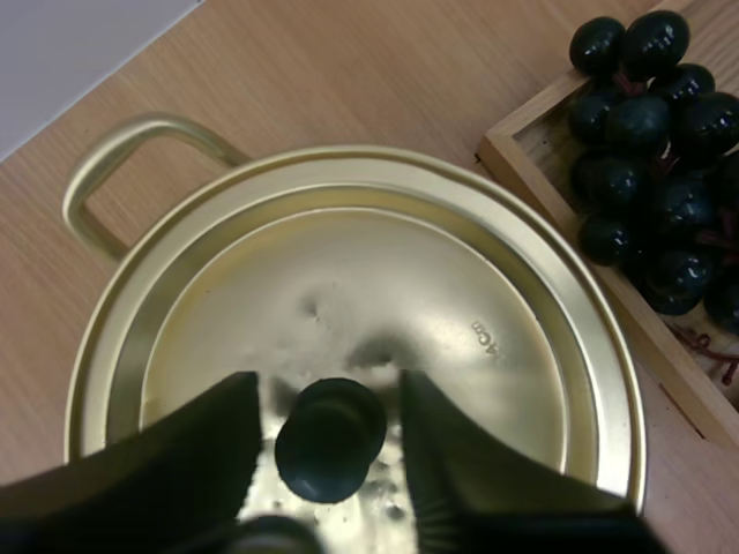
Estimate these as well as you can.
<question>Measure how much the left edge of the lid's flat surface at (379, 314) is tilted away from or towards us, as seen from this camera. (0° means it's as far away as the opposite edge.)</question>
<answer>6 degrees away</answer>
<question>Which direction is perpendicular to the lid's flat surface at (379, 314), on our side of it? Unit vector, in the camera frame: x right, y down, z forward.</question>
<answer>(-0.12, -0.04, -0.99)</answer>
